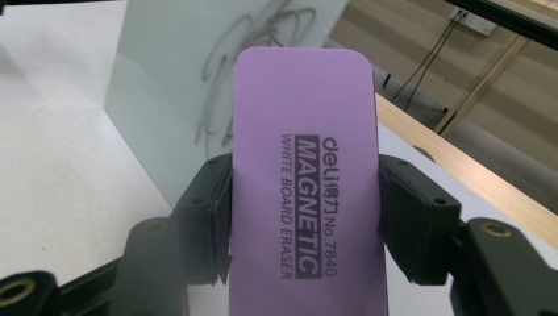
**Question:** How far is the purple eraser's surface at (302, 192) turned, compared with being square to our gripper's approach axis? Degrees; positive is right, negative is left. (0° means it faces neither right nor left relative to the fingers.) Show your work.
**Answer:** Normal (right, down, forward): (0.02, -0.15, -0.99)
Fingers: (-0.01, -0.31, 0.95)
Result: 1

